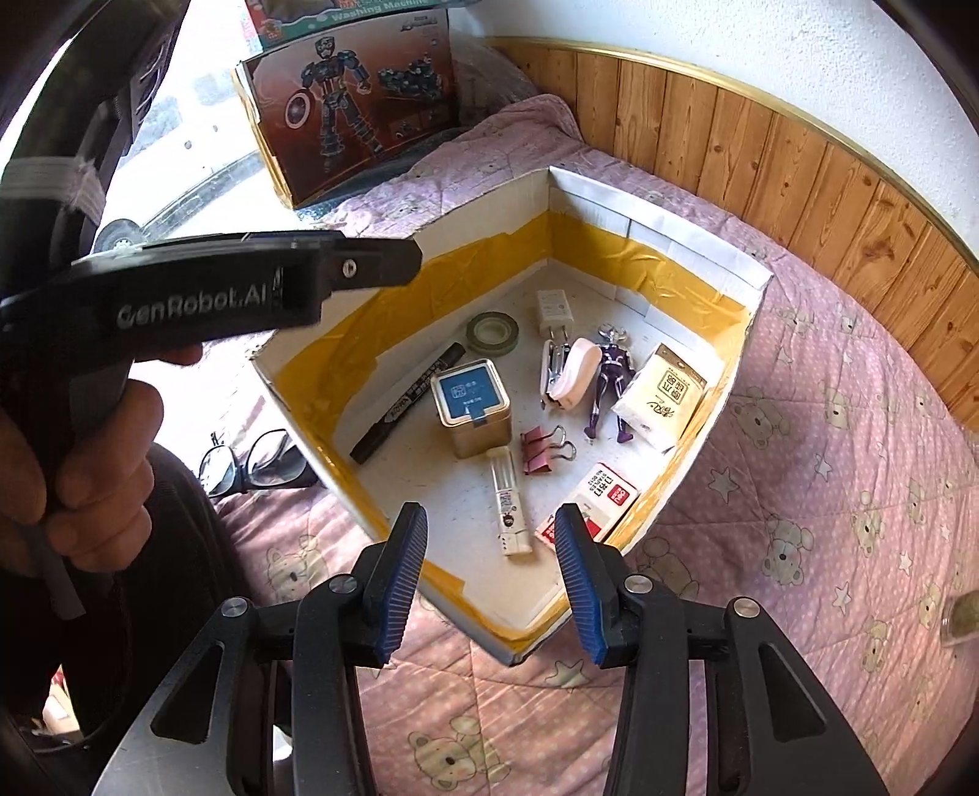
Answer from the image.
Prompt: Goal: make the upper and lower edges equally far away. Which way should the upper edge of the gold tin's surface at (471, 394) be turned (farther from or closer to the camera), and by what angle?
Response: Turn it closer to the camera by 30 deg.

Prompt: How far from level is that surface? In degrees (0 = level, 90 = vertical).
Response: 3 deg.

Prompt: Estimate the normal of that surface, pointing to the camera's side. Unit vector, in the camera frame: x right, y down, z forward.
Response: x=-0.07, y=-0.48, z=-0.87

